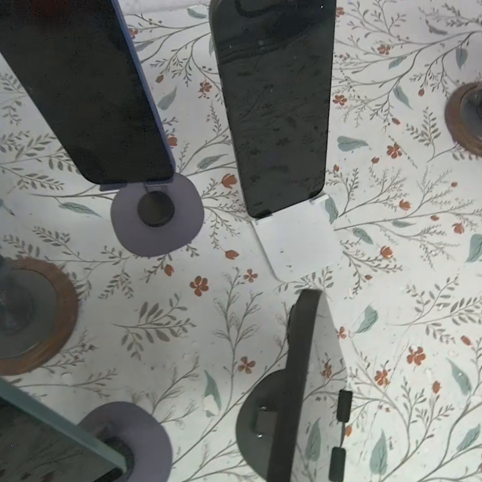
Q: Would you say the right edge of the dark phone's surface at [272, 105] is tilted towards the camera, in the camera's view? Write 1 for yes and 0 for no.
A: 0
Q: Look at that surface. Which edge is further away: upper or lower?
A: lower
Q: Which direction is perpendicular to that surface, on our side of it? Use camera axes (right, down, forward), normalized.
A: [0.33, 0.71, -0.63]
